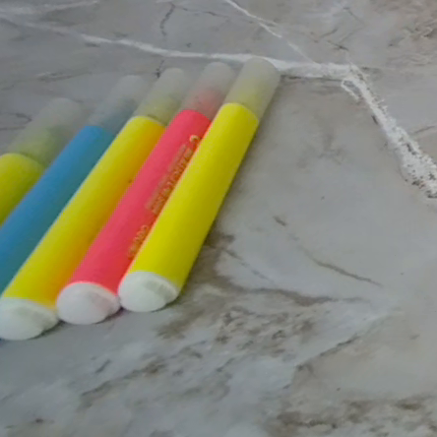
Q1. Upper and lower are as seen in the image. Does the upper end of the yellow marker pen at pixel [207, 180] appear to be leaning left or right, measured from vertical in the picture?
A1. Right

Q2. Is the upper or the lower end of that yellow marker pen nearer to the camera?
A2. Lower

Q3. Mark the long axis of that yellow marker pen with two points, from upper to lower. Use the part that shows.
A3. [267, 62] and [139, 311]

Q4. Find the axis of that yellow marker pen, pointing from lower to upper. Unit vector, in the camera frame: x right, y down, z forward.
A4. (0.24, -0.67, 0.70)

